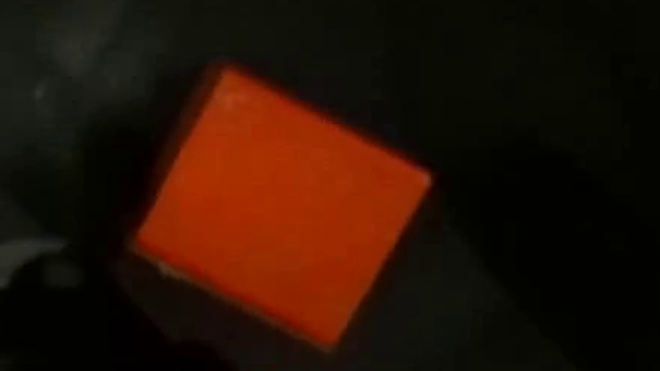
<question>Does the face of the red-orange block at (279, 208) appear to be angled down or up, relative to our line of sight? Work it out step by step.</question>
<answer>Normal (right, down, forward): (0.11, 0.18, -0.98)
Result: Down.</answer>
